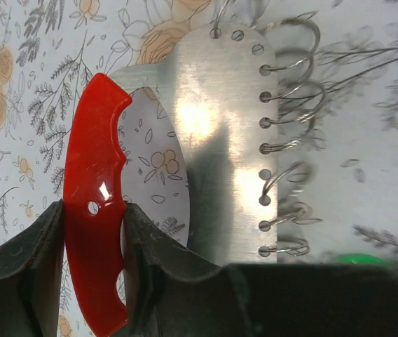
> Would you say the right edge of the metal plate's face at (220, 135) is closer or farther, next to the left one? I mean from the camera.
closer
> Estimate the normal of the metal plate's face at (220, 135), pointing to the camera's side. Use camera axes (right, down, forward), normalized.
(-0.29, 0.12, -0.95)
